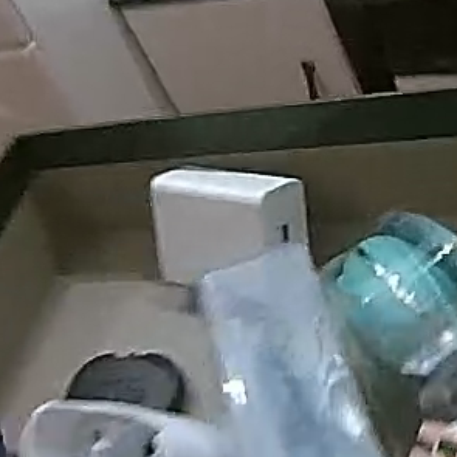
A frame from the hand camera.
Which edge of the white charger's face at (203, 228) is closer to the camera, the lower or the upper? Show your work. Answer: Normal (right, down, forward): [-0.58, 0.26, -0.77]
Result: Upper.
